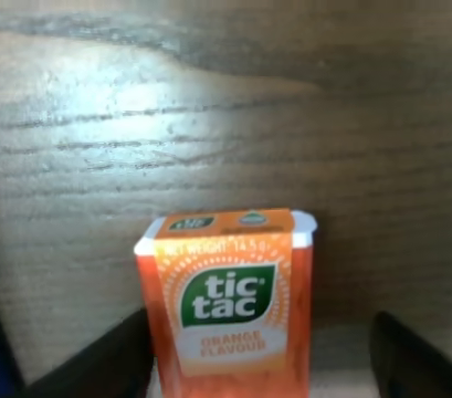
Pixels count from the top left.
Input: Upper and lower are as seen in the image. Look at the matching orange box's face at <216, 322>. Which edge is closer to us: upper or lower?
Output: Upper
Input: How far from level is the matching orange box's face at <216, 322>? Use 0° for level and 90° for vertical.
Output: 2 degrees
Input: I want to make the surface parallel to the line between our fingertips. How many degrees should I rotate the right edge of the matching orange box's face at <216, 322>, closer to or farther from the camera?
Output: Turn it 4 degrees closer to the camera
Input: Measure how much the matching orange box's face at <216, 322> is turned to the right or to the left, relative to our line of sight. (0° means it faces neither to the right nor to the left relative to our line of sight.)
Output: 6 degrees left
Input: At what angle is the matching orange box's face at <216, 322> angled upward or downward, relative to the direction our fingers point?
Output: 12 degrees up
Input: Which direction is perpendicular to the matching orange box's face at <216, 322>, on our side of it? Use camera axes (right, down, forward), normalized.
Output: x=-0.07, y=0.26, z=-0.96
